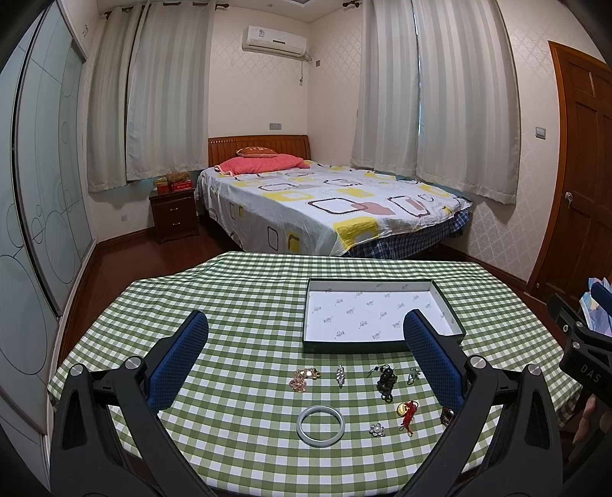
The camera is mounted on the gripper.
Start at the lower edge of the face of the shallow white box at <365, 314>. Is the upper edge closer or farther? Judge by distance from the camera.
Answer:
Farther
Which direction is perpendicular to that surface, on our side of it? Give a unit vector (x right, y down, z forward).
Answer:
(0.00, -0.90, -0.43)
